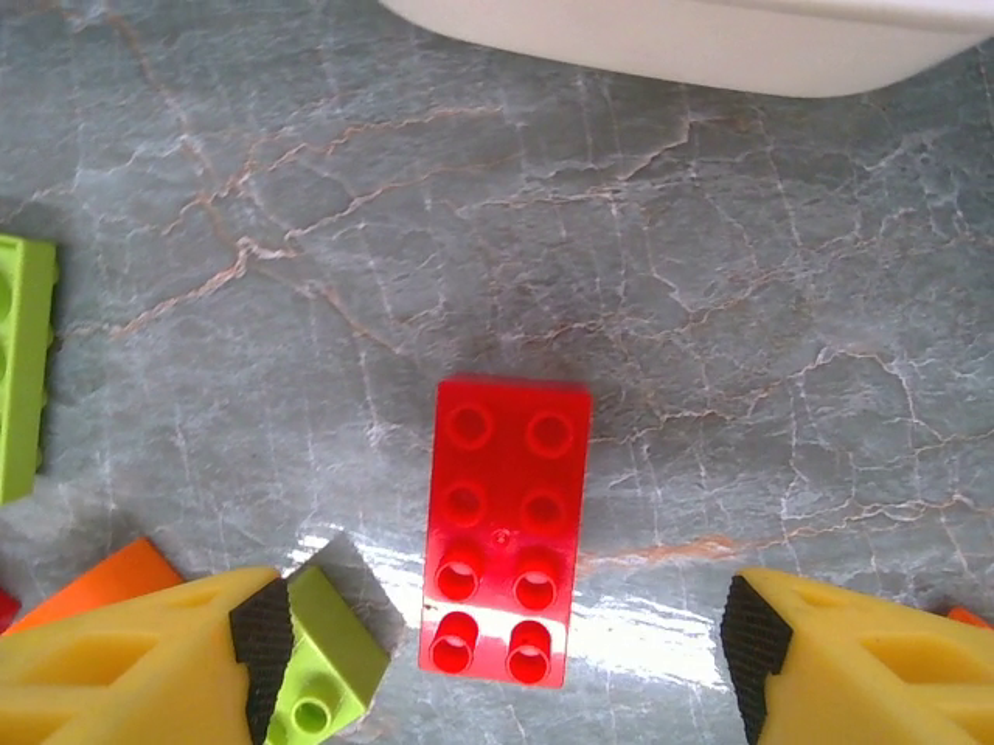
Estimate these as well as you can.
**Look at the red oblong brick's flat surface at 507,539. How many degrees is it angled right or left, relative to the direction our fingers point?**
6 degrees left

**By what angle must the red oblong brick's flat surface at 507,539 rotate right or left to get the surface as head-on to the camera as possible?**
turn it 6 degrees right

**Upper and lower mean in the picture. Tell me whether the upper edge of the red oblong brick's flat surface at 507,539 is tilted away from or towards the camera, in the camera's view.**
towards the camera

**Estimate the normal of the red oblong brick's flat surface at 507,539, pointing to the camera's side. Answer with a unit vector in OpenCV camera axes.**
(-0.11, 0.09, -0.99)

